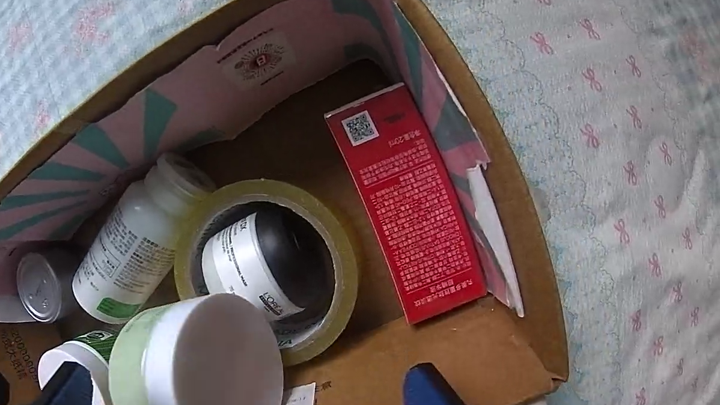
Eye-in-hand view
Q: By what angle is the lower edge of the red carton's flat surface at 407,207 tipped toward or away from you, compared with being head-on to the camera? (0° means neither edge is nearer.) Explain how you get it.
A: Normal (right, down, forward): [-0.03, 0.01, -1.00]
Result: 1° away from me
